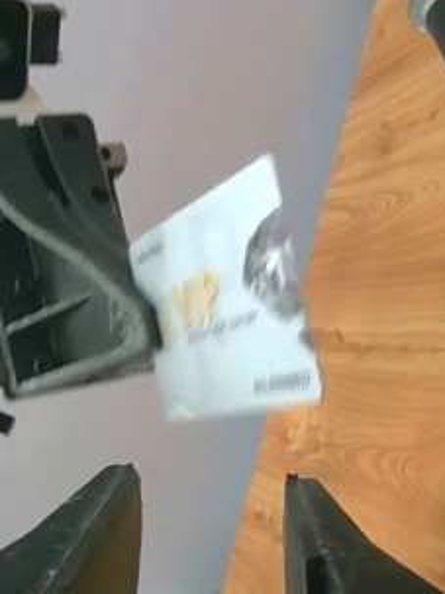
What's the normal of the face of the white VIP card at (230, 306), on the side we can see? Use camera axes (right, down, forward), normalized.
x=-0.86, y=0.10, z=-0.50
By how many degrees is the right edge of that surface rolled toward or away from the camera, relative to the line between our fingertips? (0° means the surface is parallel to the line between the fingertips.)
toward by 58°
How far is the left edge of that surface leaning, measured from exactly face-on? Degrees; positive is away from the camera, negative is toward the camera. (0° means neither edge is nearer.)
60
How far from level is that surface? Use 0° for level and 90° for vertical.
25°
